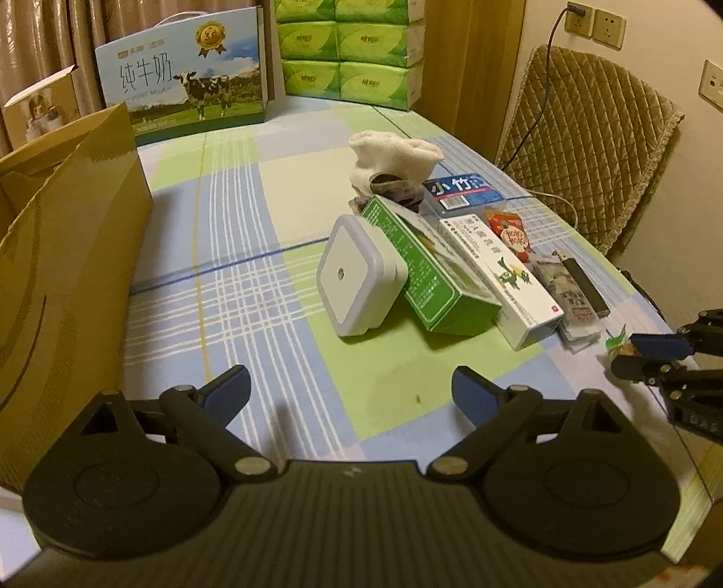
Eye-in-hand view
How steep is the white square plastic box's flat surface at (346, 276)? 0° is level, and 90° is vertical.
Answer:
65°.
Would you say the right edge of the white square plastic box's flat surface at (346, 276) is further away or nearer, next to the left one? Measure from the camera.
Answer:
Nearer.
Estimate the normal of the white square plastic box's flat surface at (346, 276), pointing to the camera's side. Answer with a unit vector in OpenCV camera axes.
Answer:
[-0.83, -0.05, -0.56]
